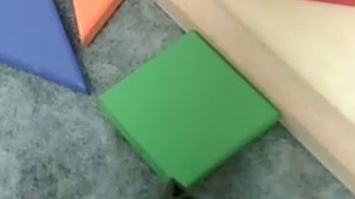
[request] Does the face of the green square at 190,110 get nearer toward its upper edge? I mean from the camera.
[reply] Nope.
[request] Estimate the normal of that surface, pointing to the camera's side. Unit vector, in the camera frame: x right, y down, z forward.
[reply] x=0.09, y=-0.38, z=-0.92
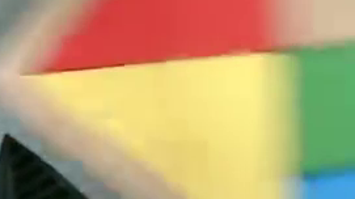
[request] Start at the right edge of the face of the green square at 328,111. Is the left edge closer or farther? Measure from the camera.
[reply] Closer.
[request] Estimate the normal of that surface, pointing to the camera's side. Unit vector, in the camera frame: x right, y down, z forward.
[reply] x=0.35, y=0.20, z=-0.92
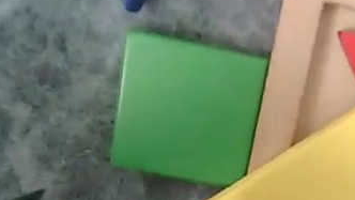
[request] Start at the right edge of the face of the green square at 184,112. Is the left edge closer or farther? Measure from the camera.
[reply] Farther.
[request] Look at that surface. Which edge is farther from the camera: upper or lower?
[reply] Lower.
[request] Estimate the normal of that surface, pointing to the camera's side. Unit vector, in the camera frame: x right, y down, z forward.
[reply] x=-0.22, y=0.15, z=-0.96
